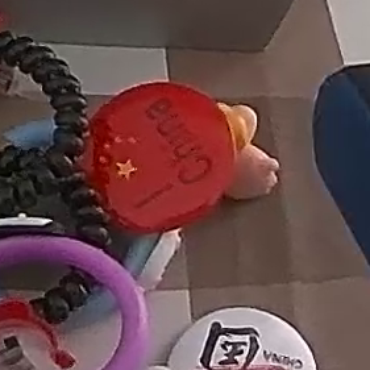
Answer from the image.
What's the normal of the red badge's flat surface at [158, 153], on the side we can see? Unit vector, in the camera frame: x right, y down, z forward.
(-0.12, -0.27, -0.96)
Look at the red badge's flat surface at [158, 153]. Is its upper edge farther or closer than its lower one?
farther
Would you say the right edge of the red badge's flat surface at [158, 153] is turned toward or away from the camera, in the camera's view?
toward
